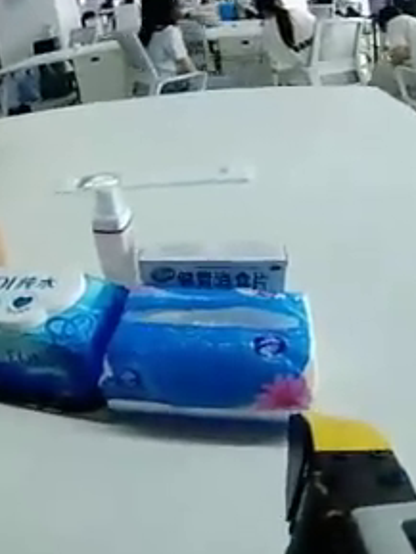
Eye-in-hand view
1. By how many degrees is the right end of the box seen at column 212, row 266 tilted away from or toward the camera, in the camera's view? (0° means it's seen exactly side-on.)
toward by 3 degrees
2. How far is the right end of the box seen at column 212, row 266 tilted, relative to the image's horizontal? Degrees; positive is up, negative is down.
0
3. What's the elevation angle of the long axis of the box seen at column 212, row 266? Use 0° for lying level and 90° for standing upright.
1 degree
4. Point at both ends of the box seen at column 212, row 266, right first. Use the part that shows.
column 286, row 265 and column 138, row 266
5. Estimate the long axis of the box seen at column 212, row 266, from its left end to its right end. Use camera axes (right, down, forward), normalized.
(1.00, 0.01, -0.06)
